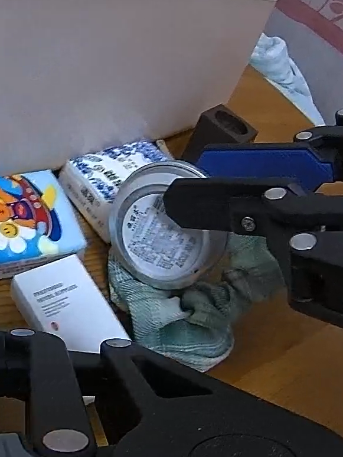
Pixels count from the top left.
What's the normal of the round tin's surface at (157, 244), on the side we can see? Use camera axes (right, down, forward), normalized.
(-0.12, 0.10, -0.99)
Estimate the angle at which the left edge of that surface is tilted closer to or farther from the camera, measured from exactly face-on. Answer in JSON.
{"direction": "farther", "degrees": 9}
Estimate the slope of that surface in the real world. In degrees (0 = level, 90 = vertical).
60°
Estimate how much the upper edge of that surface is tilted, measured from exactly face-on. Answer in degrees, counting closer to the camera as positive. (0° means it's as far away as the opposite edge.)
7
